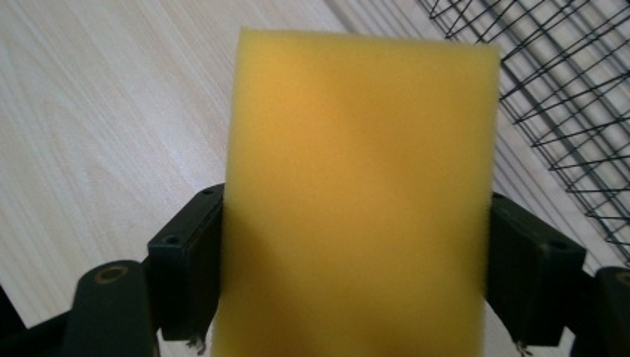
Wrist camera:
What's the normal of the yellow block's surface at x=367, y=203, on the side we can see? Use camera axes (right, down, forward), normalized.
x=0.00, y=0.01, z=-1.00
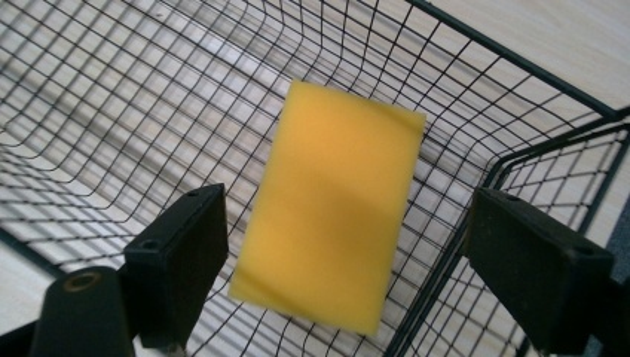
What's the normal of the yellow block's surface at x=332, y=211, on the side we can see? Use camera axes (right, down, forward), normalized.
x=0.01, y=-0.15, z=-0.99
